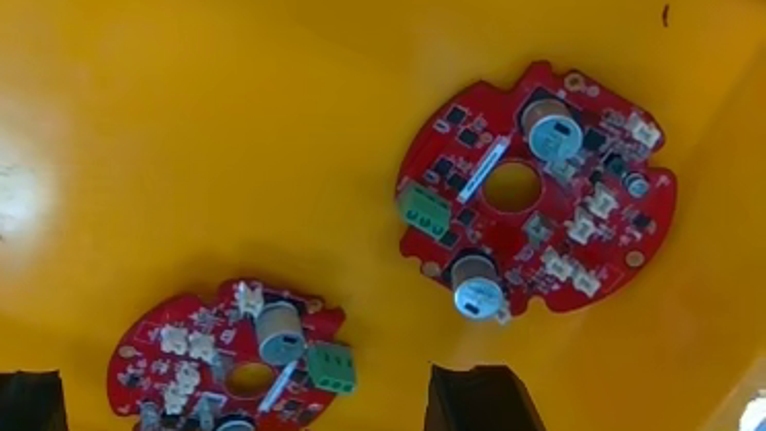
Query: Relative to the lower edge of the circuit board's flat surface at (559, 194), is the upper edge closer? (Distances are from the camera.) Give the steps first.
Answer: Normal (right, down, forward): [0.00, 0.50, -0.87]
Result: Yep
